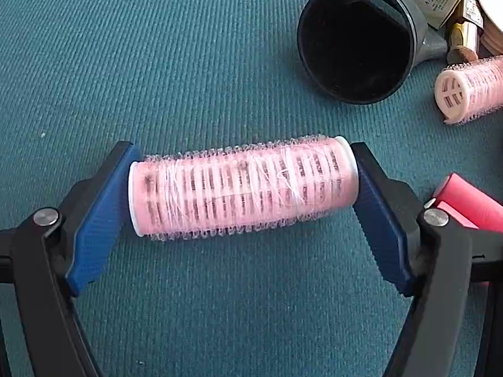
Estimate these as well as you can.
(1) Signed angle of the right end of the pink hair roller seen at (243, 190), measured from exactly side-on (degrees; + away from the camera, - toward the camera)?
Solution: 4
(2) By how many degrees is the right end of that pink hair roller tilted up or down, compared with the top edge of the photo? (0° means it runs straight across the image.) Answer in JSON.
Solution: {"direction": "up", "degrees": 10}
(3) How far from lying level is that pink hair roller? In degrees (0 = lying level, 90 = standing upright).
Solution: 6°.
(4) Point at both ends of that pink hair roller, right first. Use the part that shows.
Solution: (356, 166) and (129, 205)
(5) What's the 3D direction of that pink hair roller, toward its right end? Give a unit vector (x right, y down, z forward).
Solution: [0.98, -0.18, 0.08]
